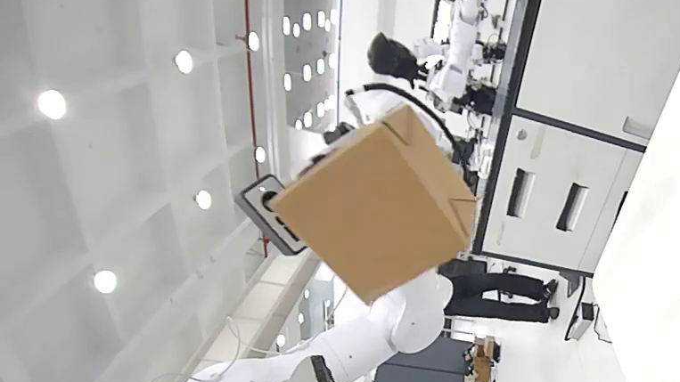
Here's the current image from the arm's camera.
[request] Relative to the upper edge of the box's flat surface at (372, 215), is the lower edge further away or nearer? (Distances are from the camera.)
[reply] Further away
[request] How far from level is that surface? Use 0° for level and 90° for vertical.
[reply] 88 deg
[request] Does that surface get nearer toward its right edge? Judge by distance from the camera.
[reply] Yes
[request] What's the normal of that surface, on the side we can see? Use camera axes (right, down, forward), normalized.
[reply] [-0.27, 0.27, -0.92]
